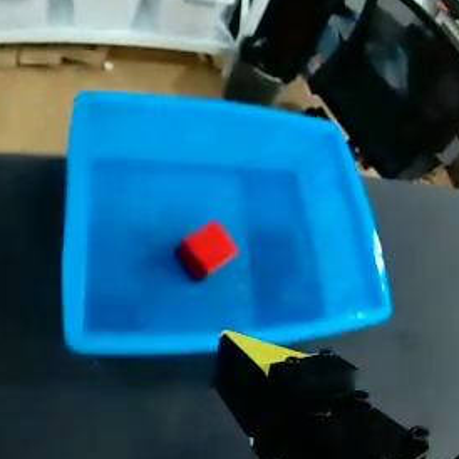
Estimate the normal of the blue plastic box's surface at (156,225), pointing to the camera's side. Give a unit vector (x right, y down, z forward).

x=0.42, y=-0.36, z=-0.83

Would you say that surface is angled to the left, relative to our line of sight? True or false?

False.

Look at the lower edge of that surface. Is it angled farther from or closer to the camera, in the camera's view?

Closer to the camera.

